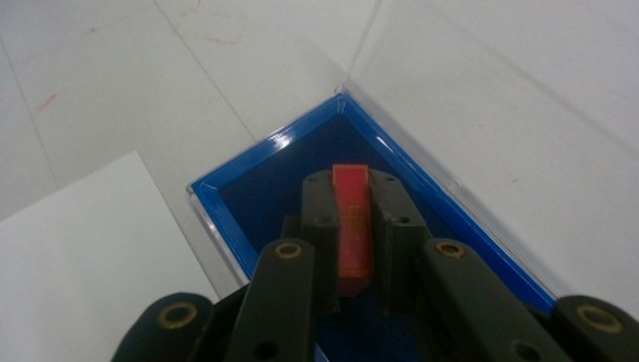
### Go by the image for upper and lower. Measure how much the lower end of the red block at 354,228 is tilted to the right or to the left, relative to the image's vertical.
To the right by 2 deg.

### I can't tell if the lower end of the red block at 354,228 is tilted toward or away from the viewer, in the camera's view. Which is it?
Toward the viewer.

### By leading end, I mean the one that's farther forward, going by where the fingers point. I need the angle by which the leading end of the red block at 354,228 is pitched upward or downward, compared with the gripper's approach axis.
Upward by 42 deg.

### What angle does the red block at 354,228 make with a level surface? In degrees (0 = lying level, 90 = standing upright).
4 deg.

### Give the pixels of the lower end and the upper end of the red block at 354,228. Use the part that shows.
357,296 and 352,164

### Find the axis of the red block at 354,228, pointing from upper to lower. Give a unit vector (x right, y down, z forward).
(-0.02, 0.87, -0.50)

